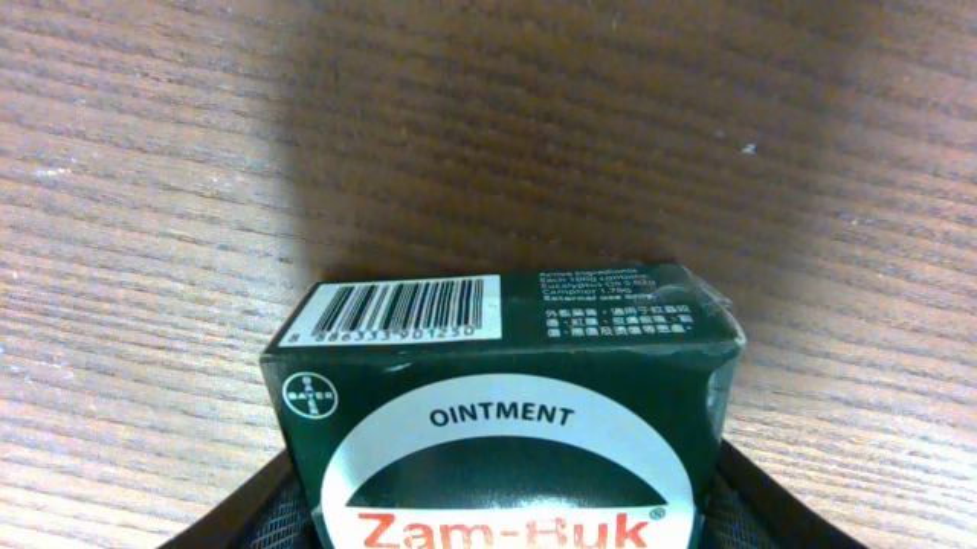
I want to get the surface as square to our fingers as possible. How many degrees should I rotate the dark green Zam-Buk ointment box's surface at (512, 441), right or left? 0 degrees
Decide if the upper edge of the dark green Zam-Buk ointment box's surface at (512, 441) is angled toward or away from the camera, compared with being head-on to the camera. toward the camera
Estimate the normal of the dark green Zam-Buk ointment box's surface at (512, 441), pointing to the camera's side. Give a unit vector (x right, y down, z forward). [-0.01, 0.32, -0.95]
